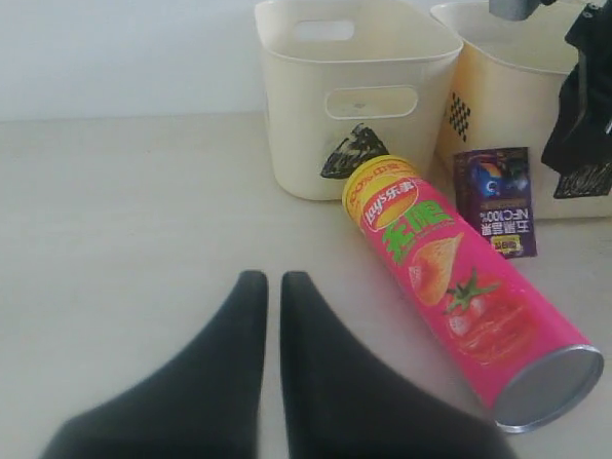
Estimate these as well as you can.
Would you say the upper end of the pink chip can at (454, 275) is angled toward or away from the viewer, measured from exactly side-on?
away from the viewer
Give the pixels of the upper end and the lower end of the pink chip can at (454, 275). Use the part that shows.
(360, 165) and (568, 410)
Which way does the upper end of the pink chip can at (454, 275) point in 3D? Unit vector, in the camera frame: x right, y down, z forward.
x=-0.33, y=-0.59, z=0.73
